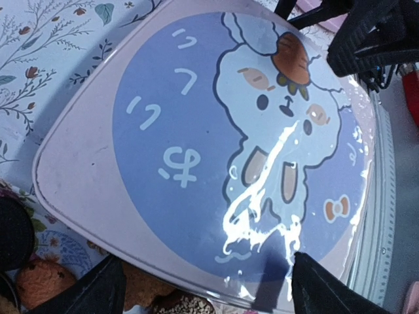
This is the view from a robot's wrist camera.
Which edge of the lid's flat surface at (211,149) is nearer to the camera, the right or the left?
left

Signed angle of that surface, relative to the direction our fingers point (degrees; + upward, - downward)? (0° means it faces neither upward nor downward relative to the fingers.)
39

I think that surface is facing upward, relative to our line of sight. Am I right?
yes

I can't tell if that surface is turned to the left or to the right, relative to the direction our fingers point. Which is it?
right

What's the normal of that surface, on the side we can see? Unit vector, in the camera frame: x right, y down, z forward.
x=0.32, y=-0.22, z=-0.92

